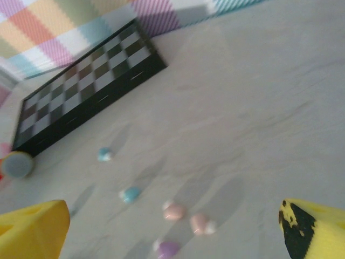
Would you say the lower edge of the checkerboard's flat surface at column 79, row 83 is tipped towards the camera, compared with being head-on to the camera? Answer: yes
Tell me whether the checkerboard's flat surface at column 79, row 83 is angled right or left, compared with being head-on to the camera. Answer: left
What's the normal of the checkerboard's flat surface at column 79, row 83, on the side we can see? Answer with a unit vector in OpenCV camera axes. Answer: [-0.42, -0.52, -0.74]
